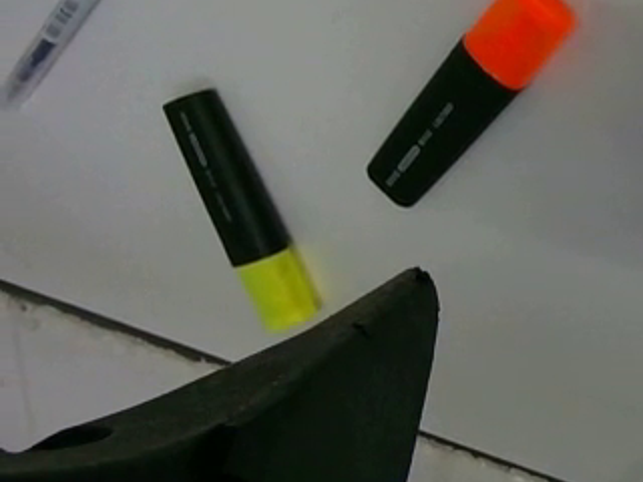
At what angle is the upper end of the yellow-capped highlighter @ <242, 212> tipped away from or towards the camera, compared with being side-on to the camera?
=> 3 deg towards
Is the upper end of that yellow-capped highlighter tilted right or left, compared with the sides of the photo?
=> Left
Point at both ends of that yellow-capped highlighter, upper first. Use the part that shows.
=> <184, 96> and <298, 322>
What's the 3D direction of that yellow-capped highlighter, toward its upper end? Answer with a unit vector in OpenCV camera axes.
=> x=-0.42, y=-0.90, z=-0.12
